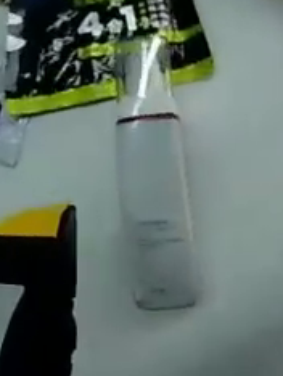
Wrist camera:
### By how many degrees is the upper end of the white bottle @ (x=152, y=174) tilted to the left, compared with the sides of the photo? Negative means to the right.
5

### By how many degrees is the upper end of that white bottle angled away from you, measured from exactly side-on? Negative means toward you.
8

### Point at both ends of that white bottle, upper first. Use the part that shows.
(x=142, y=38) and (x=166, y=308)

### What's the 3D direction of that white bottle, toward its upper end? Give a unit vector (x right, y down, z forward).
x=-0.07, y=-0.99, z=0.09

